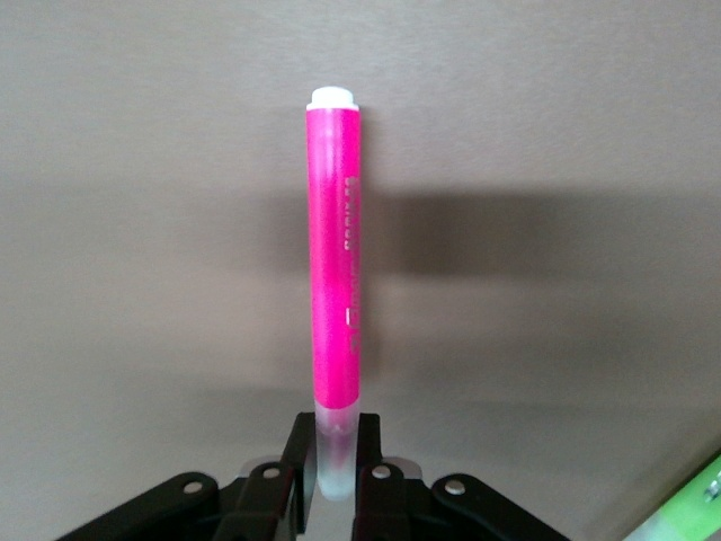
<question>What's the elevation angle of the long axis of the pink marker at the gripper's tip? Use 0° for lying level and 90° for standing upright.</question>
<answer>3 deg.</answer>
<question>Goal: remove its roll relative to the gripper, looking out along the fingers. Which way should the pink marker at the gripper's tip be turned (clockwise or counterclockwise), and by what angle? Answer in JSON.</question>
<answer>{"turn": "CCW", "degrees": 2}</answer>
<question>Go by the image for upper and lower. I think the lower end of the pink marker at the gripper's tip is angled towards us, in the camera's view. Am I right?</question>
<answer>No.</answer>
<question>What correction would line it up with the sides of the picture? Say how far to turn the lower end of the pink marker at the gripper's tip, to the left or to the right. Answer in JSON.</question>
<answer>{"turn": "none", "degrees": 0}</answer>
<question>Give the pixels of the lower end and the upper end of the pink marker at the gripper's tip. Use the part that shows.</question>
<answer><337, 499> and <334, 87></answer>
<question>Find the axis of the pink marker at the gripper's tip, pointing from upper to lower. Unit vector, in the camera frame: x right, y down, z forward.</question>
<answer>[-0.01, 0.97, 0.24]</answer>
